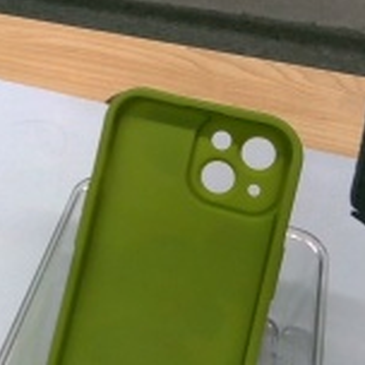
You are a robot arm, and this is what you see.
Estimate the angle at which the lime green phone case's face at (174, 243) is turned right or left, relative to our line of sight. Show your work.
Normal (right, down, forward): x=-0.05, y=0.06, z=-1.00
Result: Left by 4°

